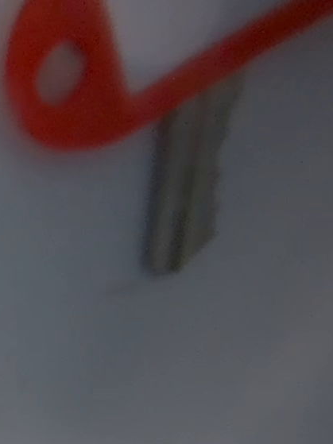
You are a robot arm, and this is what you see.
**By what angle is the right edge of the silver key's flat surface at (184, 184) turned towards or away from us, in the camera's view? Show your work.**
Normal (right, down, forward): [0.58, 0.16, -0.80]
Result: 37 deg away

